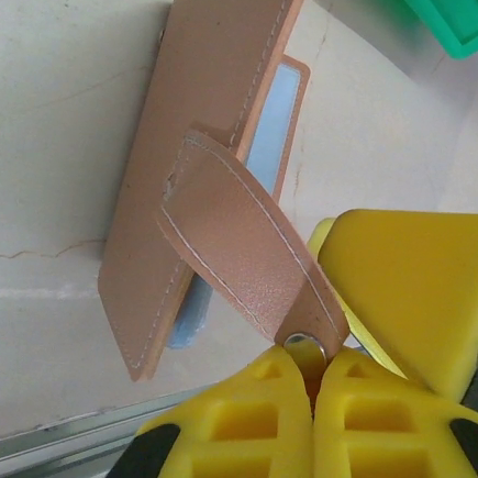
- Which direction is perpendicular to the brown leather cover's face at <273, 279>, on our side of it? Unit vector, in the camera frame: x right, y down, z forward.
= [-0.23, 0.08, -0.97]
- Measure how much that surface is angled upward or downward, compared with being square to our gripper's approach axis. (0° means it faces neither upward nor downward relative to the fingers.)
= 24 deg upward
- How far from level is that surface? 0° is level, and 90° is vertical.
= 56 deg
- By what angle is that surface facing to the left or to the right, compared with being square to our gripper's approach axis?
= 4 deg to the left
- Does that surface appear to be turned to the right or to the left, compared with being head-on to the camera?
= To the left
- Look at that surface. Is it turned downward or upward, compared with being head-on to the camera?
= Downward
